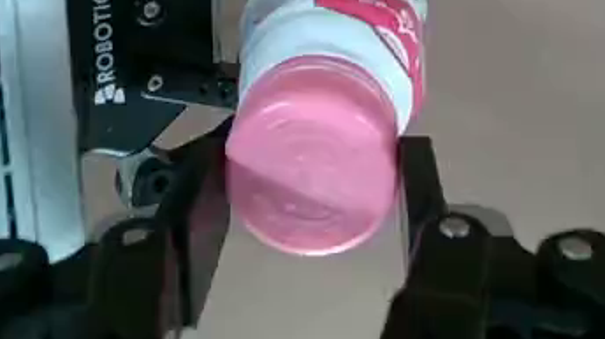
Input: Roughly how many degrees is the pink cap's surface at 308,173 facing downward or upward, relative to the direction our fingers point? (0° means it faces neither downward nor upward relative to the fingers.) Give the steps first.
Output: Normal (right, down, forward): x=-0.07, y=0.35, z=-0.93
Fingers: x=0.07, y=-0.44, z=0.89
Result: 6° upward
